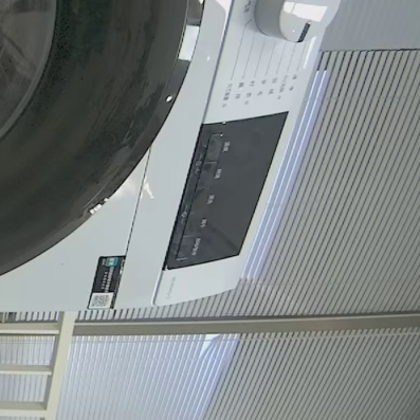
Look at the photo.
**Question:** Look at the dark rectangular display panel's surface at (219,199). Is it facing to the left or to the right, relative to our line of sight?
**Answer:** right

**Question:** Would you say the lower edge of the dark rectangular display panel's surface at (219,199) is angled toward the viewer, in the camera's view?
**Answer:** no

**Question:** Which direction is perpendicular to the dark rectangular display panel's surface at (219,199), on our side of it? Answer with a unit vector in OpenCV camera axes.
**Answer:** [0.56, 0.58, -0.59]

